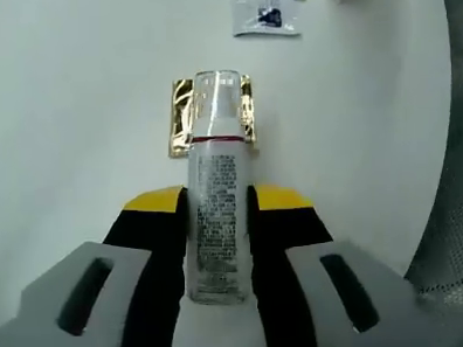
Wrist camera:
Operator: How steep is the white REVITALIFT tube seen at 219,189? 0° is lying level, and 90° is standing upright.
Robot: 5 degrees
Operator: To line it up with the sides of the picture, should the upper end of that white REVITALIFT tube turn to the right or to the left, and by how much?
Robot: turn it to the right by 1 degree
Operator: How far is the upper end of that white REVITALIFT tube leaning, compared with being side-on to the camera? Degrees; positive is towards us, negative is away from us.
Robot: -13
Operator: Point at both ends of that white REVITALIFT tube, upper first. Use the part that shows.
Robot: 216,71 and 219,303
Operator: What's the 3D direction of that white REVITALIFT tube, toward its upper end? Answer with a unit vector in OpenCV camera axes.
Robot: (-0.04, -0.97, 0.24)
